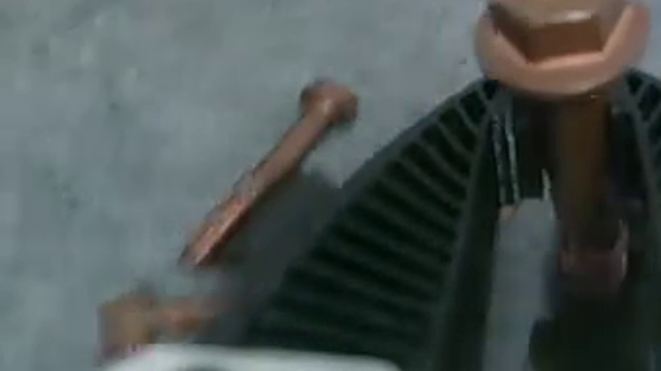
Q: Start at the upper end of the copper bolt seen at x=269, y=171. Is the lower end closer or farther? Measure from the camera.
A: Closer.
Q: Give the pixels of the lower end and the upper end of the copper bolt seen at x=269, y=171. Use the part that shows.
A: x=185, y=265 and x=345, y=86
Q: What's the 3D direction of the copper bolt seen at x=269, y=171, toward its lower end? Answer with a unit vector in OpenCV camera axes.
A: [-0.54, 0.70, -0.46]
